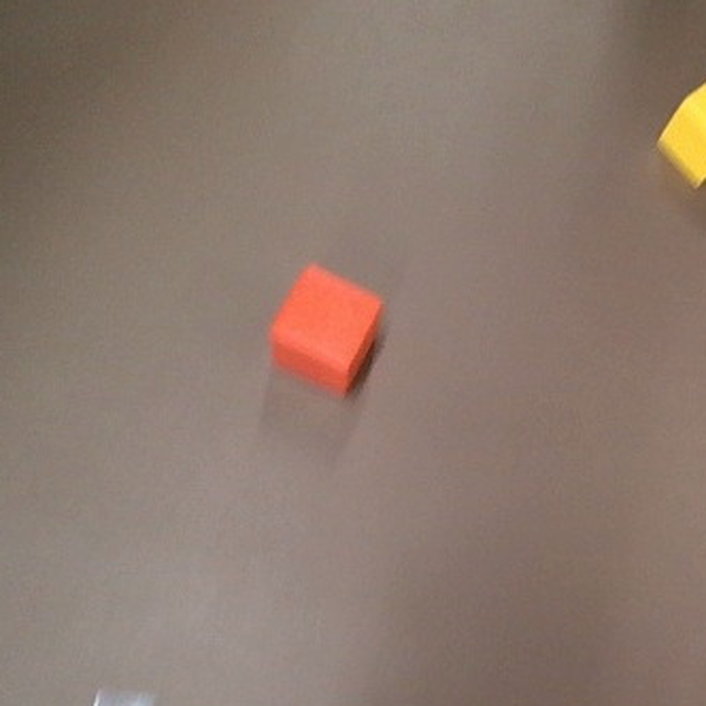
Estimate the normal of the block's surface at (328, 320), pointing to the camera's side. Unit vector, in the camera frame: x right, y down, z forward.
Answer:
[0.09, -0.38, -0.92]
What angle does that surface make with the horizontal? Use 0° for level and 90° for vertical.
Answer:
2°
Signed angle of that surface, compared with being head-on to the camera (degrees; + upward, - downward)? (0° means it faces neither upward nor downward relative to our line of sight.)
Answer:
24
